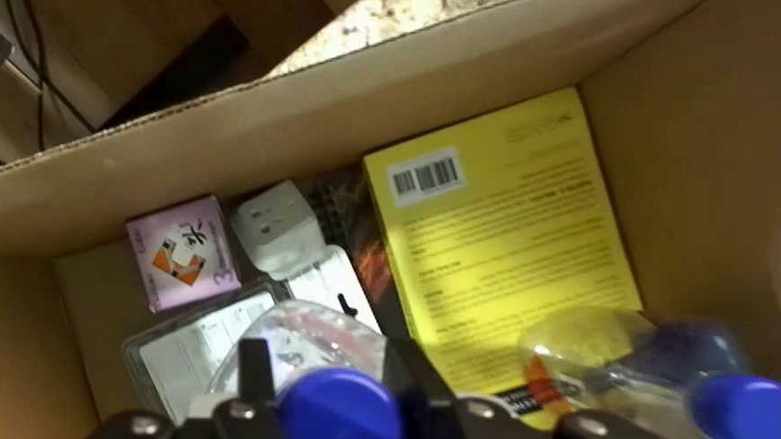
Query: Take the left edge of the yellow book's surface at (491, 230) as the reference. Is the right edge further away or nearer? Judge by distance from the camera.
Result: further away
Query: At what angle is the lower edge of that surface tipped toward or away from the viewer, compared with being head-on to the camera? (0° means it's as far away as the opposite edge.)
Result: toward by 4 deg
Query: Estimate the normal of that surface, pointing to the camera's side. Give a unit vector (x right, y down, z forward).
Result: x=0.17, y=-0.10, z=-0.98
